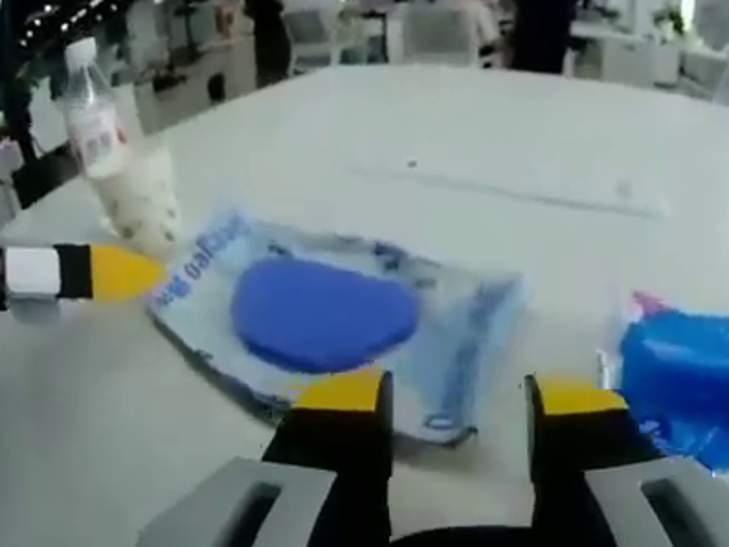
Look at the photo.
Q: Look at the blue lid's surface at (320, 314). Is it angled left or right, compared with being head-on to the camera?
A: left
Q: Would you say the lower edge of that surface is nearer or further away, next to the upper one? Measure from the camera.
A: nearer
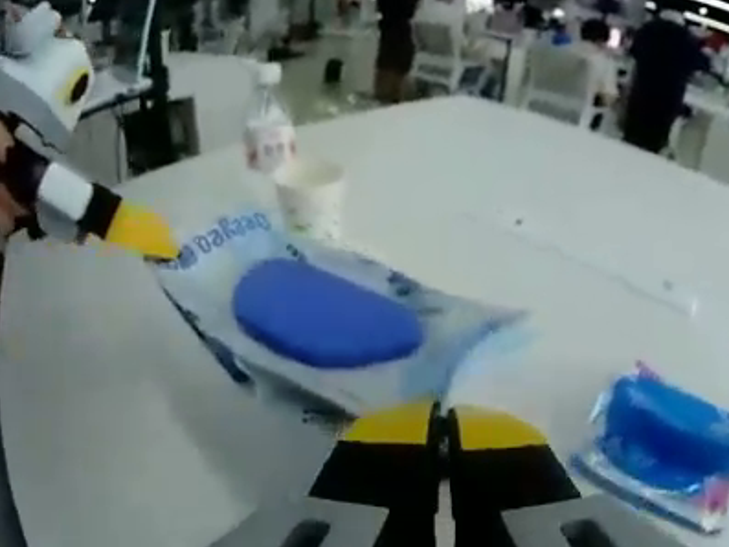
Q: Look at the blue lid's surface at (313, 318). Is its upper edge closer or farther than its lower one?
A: farther
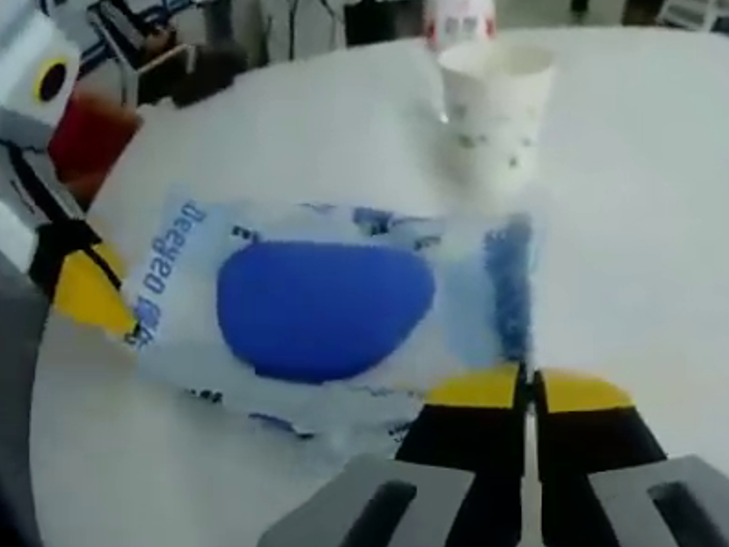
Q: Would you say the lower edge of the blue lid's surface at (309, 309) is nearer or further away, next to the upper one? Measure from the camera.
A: nearer
